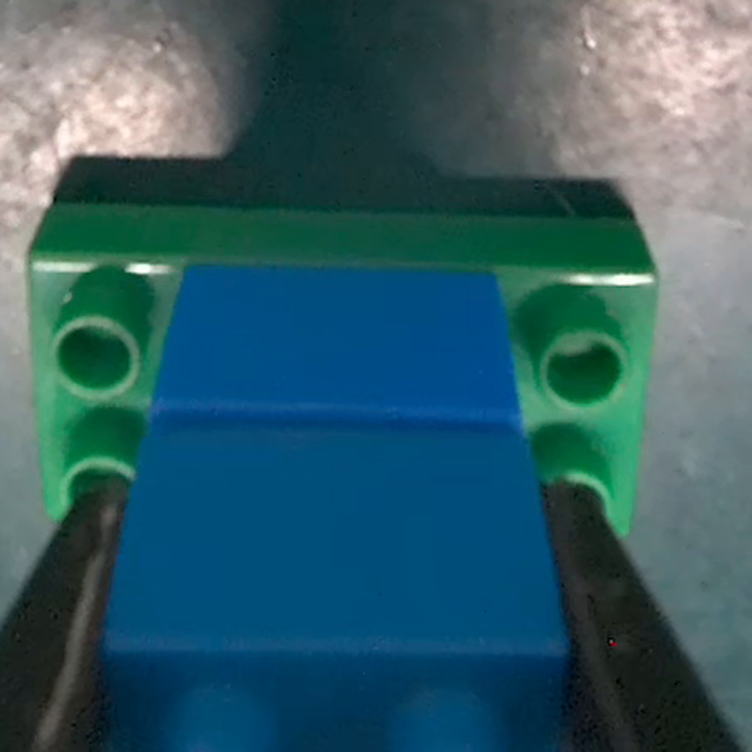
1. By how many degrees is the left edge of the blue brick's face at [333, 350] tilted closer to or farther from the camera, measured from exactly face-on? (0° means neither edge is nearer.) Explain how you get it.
Normal (right, down, forward): (0.09, -0.78, -0.62)
Result: 6 deg closer
